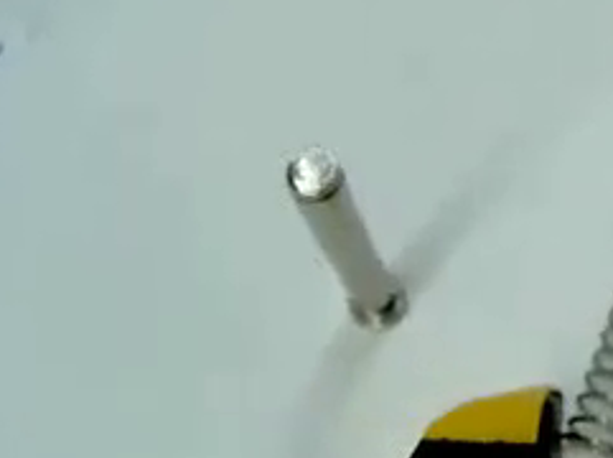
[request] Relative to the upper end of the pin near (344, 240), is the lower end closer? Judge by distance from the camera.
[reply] no
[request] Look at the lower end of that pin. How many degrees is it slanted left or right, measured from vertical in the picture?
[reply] right by 27 degrees
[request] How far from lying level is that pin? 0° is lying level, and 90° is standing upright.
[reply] 89 degrees
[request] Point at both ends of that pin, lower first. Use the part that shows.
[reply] (391, 325) and (303, 152)
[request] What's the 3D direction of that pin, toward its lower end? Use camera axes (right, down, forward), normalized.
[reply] [0.32, 0.53, 0.79]
